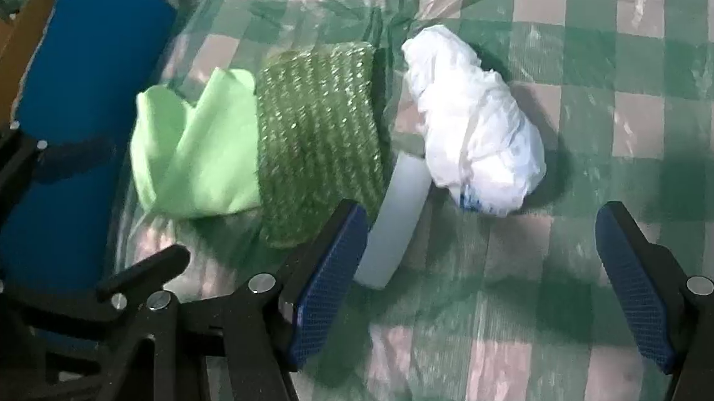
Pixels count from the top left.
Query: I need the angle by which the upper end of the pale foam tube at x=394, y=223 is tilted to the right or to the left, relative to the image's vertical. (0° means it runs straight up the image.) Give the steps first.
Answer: Ends: upper x=420, y=158; lower x=370, y=288
Result: right by 21°
